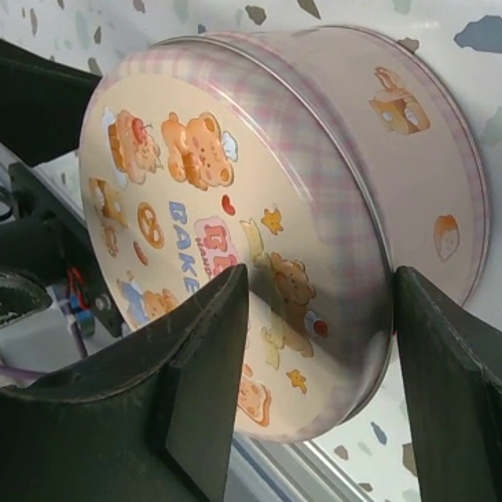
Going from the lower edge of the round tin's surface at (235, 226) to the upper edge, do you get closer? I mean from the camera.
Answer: yep
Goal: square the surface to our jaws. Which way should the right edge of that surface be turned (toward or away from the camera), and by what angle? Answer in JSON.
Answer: {"turn": "away", "degrees": 40}
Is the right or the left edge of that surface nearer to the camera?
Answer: right
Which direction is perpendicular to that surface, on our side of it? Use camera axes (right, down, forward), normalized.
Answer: x=-0.73, y=0.35, z=-0.59
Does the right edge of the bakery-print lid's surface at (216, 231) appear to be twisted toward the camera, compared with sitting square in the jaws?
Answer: yep
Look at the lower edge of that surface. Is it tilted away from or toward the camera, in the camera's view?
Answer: away
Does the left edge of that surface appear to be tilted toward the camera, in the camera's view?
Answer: nope
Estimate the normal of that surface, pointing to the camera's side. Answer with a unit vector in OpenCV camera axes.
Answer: x=-0.73, y=0.36, z=-0.59
